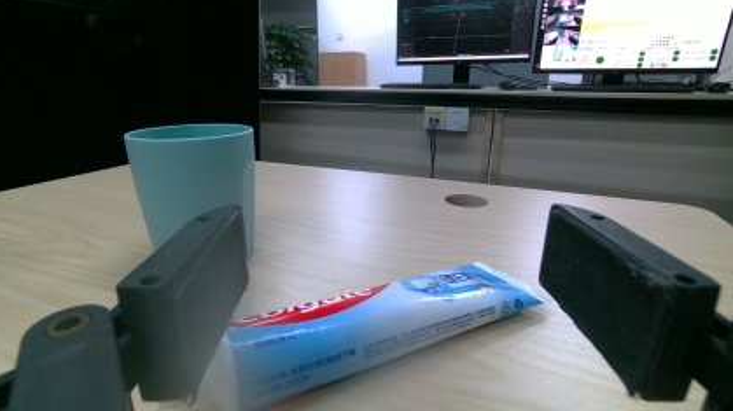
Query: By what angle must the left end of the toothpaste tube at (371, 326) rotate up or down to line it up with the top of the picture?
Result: Turn it up by 18 degrees
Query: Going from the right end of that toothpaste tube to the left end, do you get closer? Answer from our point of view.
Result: Yes
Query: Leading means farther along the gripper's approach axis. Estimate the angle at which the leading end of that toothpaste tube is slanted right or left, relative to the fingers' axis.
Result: Right by 58 degrees
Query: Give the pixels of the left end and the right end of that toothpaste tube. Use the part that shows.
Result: (201, 379) and (531, 274)
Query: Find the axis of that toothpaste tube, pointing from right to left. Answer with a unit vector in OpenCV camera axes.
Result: (-0.84, 0.10, -0.54)
